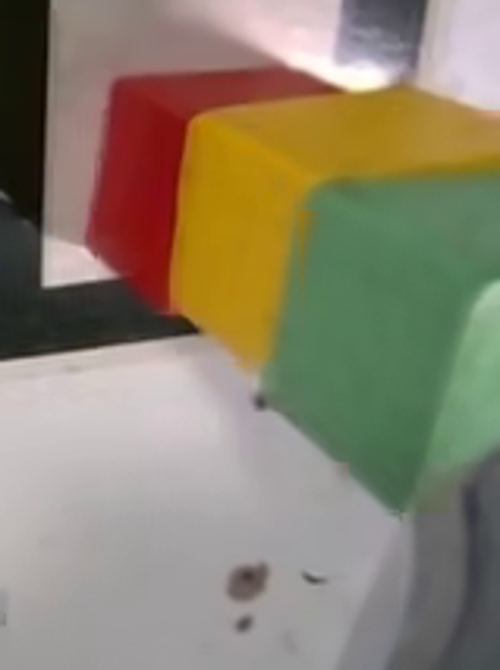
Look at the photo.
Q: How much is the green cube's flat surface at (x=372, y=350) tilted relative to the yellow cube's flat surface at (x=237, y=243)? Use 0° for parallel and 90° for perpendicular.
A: 2°
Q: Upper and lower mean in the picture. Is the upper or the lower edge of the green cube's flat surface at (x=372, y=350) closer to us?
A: upper
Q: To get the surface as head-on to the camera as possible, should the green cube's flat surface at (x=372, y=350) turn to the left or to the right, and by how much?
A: turn it right by 58°
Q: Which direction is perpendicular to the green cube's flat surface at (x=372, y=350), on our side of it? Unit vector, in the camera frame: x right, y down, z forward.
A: (-0.88, 0.11, -0.47)
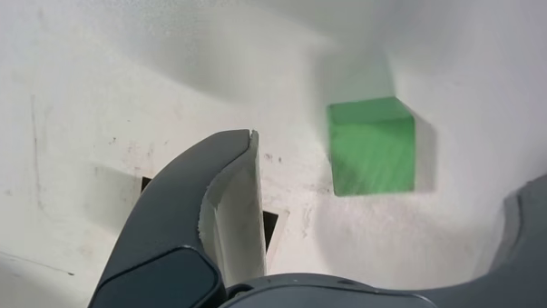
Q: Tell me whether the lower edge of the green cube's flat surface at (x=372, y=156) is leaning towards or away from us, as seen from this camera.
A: away
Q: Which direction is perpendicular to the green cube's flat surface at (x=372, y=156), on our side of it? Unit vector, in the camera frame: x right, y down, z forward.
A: (-0.10, 0.37, -0.92)
